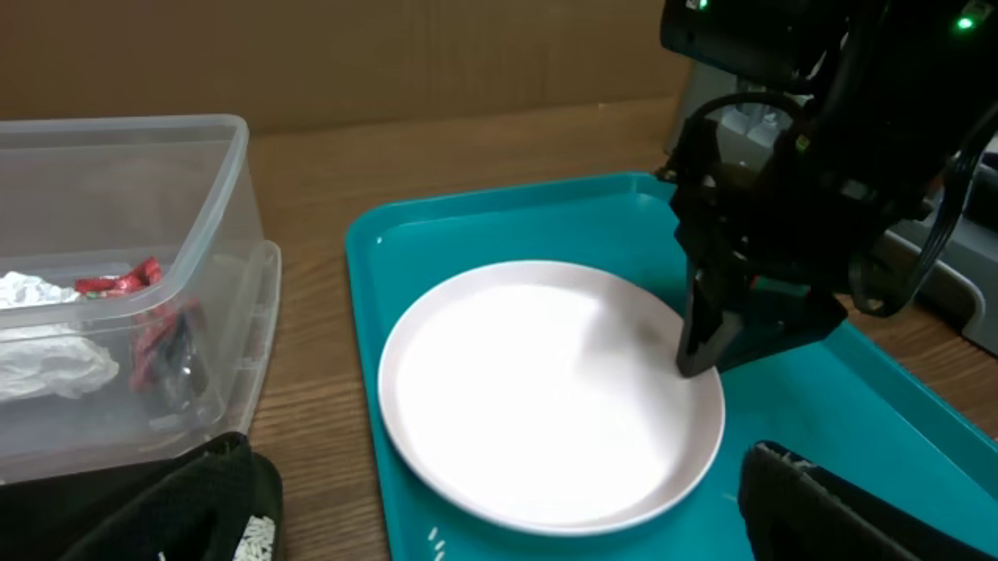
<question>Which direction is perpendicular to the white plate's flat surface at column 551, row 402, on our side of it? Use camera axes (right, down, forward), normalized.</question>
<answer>(0.03, -0.77, -0.64)</answer>
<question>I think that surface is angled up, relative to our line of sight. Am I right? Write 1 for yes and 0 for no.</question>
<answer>1</answer>
